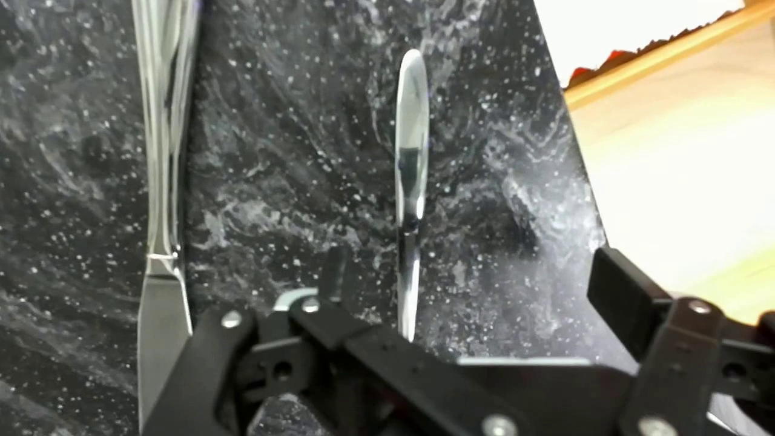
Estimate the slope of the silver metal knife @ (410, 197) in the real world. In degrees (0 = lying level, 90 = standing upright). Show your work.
Ends: upper (414, 49); lower (406, 340)
Axis, lower to upper (right, down, forward): [0.02, -0.98, -0.20]
Up: [0.12, 0.20, -0.97]
Result: 0°

